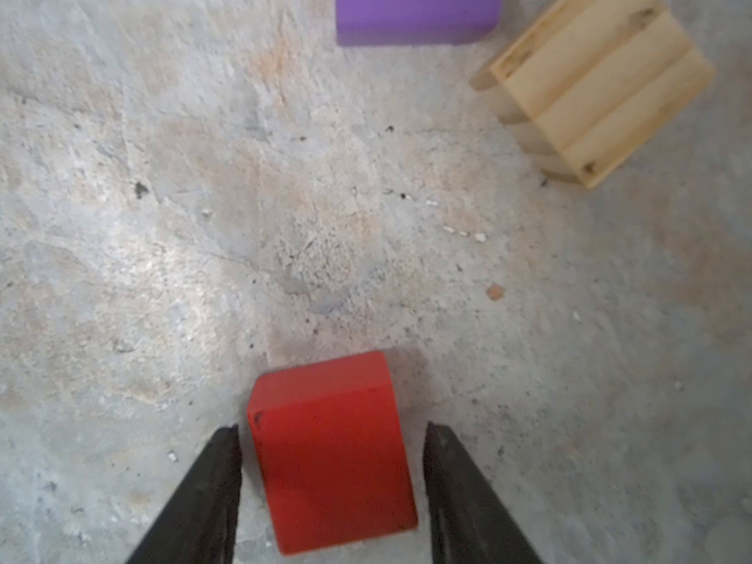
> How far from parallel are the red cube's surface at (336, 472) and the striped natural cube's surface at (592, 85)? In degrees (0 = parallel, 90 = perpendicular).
1 degree.
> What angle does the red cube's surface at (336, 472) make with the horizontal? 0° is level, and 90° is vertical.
1 degree.
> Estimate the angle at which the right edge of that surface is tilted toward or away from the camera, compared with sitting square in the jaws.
Toward by 1 degree.
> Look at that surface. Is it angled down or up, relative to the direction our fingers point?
Up.
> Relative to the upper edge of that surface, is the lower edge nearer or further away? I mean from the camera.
Further away.
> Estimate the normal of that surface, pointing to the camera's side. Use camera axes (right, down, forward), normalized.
(0.10, 0.26, -0.96)
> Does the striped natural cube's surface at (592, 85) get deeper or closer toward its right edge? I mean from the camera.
Deeper.
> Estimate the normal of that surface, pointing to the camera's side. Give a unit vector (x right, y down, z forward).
(0.08, 0.26, -0.96)
